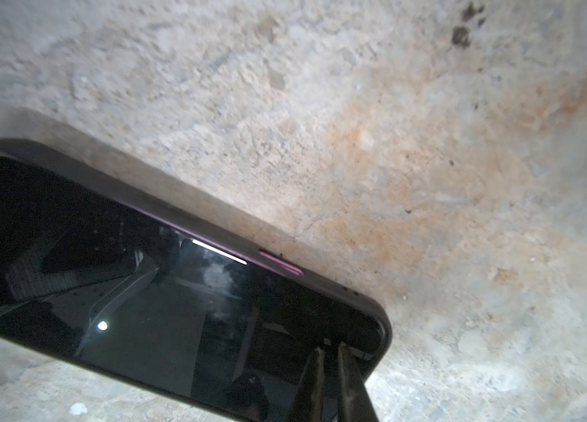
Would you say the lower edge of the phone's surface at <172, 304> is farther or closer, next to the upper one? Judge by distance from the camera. farther
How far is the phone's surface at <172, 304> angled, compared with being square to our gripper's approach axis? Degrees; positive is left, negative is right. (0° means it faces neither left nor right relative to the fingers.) 0
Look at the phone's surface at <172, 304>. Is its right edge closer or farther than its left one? closer
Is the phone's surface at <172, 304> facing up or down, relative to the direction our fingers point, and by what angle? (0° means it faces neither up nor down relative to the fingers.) 7 degrees up
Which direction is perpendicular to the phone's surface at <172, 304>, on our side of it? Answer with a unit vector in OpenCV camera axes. [-0.11, 0.28, -0.95]
